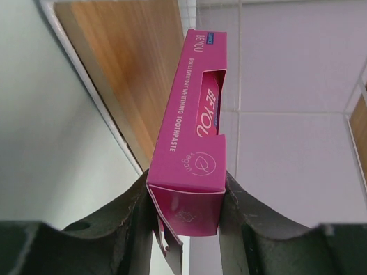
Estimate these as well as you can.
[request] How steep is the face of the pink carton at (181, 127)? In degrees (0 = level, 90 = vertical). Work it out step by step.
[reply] Normal (right, down, forward): [0.05, -0.70, -0.71]
Up: [0.98, 0.03, -0.21]
Result: 80°
